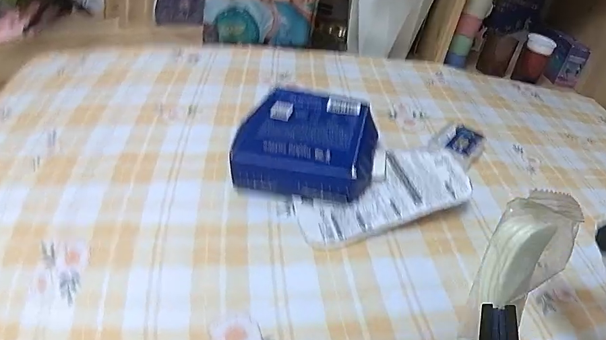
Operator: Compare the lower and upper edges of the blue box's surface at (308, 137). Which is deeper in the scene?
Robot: The upper edge
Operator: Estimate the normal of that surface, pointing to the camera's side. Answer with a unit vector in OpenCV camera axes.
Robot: (0.04, -0.84, -0.54)
